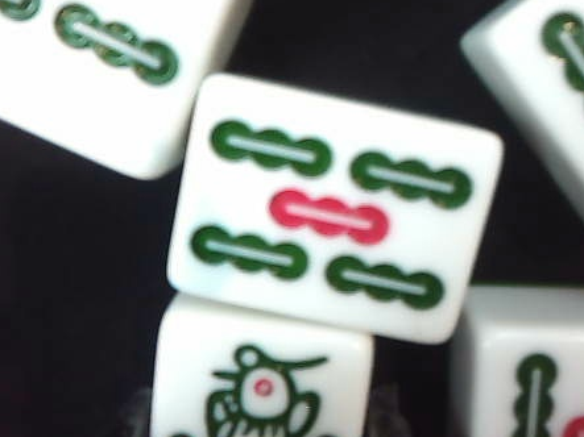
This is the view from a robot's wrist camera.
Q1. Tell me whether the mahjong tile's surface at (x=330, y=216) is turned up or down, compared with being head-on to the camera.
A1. Down

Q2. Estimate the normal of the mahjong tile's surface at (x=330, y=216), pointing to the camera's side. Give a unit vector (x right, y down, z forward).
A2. x=-0.06, y=0.25, z=-0.97

